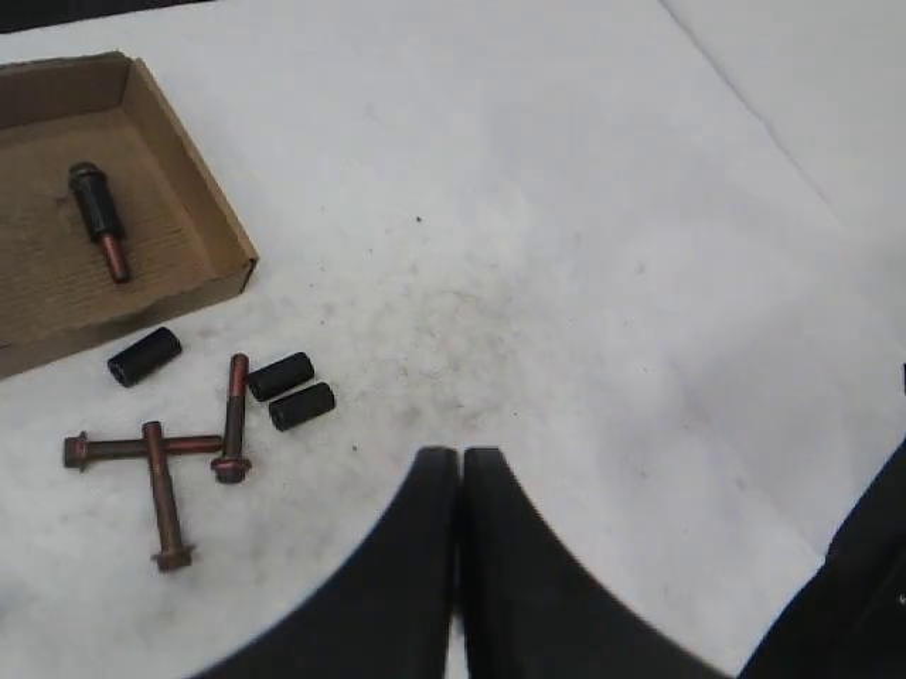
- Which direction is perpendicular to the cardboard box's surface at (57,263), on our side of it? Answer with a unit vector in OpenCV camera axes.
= [0.40, -0.41, -0.82]
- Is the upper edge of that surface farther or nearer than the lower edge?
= farther
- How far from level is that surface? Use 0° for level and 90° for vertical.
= 0 deg
